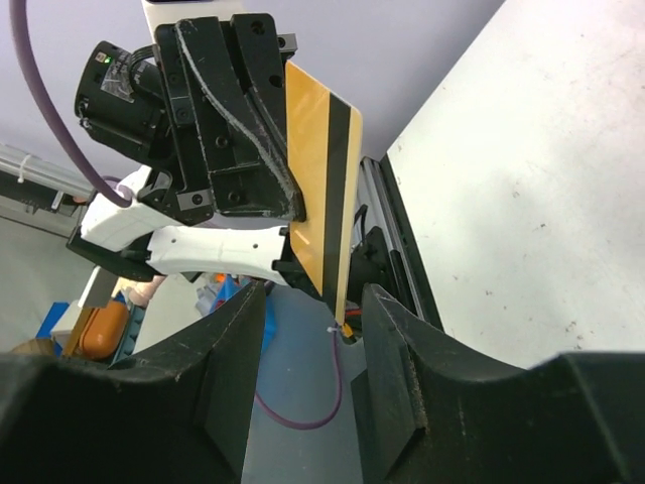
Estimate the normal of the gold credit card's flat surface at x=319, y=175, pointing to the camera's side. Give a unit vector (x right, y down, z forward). [-0.86, 0.29, -0.41]
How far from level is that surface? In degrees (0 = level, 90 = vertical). 37 degrees
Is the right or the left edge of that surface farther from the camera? the left edge
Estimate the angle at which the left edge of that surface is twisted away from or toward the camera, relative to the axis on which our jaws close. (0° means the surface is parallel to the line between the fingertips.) 60 degrees away from the camera
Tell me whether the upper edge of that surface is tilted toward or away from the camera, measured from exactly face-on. toward the camera
